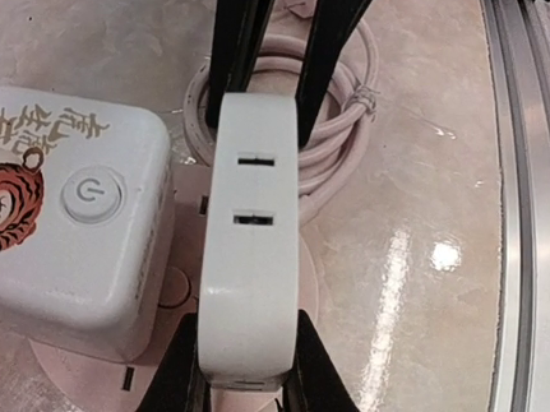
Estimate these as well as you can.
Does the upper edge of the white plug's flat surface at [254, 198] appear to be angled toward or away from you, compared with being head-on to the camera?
away from me
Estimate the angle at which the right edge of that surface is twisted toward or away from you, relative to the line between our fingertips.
away from me by 2°
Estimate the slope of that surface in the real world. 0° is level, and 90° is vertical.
4°
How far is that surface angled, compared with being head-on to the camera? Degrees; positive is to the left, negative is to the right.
-3
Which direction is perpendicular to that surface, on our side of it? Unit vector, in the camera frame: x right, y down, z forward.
[0.08, -0.46, -0.88]
